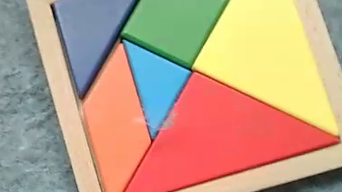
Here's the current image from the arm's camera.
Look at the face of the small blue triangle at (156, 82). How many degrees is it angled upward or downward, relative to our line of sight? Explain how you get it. Normal (right, down, forward): [0.10, -0.31, -0.95]
Result: Upward by 20 degrees.
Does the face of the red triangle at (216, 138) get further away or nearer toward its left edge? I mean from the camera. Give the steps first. Normal (right, down, forward): [0.11, -0.31, -0.94]
Result: Nearer.
